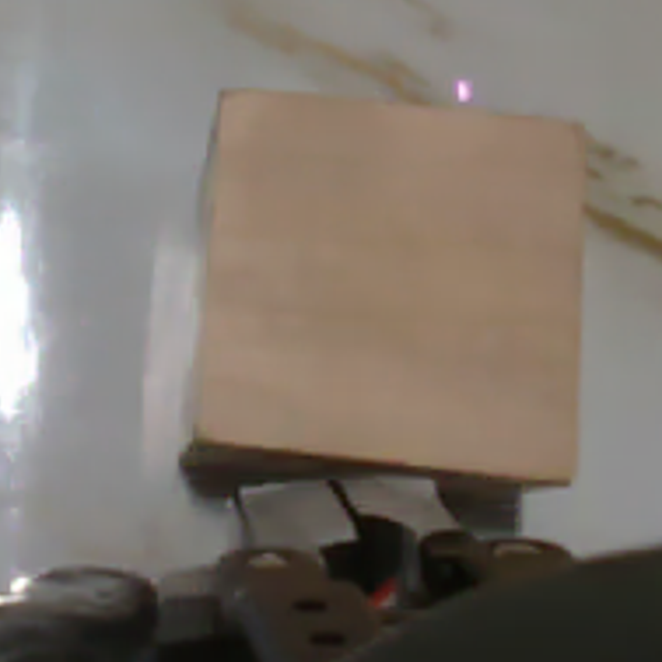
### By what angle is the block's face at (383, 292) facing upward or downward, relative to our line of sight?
8 degrees upward.

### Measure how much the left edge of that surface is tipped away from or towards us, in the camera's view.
14 degrees towards us.

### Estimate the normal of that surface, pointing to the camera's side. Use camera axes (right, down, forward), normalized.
(0.21, -0.11, -0.97)

